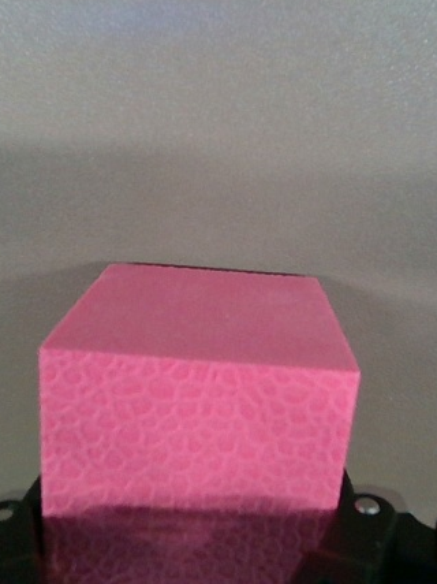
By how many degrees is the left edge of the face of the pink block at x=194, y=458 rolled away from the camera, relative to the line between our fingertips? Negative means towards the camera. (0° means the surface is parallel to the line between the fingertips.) 1
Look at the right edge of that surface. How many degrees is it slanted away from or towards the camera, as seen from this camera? 5 deg towards.
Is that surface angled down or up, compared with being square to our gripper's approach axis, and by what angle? 7 deg down.
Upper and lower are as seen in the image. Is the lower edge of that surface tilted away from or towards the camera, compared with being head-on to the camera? Away.
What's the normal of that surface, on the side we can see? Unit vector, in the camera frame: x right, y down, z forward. (-0.03, 0.30, -0.95)
